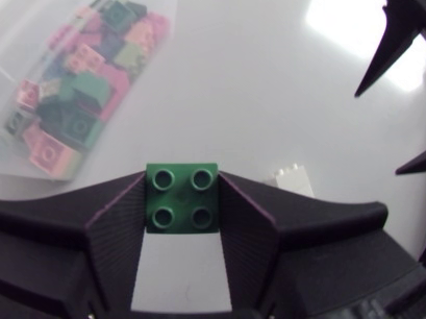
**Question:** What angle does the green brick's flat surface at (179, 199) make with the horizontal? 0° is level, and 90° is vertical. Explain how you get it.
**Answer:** Normal (right, down, forward): (0.11, -0.04, -0.99)
Up: (0.10, -0.22, -0.97)
Result: 10 deg

